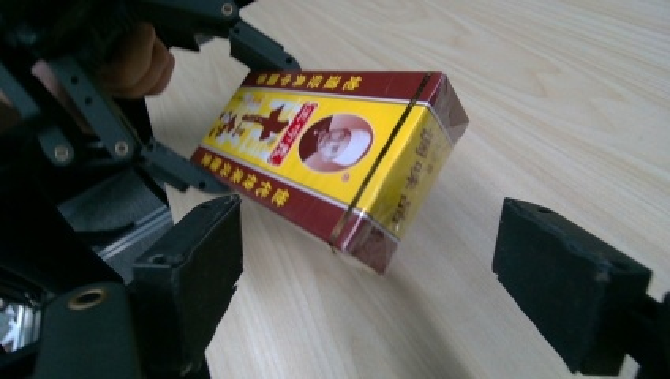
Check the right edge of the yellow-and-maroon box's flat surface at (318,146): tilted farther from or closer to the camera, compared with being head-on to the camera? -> Closer
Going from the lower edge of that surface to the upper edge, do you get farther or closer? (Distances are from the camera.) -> Farther
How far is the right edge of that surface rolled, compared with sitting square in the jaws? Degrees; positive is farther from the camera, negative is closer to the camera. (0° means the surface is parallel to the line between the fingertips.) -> -34
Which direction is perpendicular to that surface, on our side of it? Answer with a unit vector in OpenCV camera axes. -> x=-0.56, y=-0.45, z=-0.70
